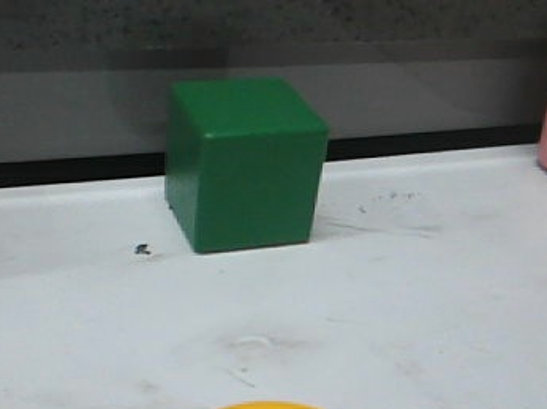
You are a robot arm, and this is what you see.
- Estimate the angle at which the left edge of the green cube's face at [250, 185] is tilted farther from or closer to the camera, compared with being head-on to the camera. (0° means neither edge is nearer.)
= 19 degrees closer.
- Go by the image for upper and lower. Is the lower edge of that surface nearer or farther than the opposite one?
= Farther.
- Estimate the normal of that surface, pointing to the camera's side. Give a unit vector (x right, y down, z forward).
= (0.31, 0.47, -0.83)
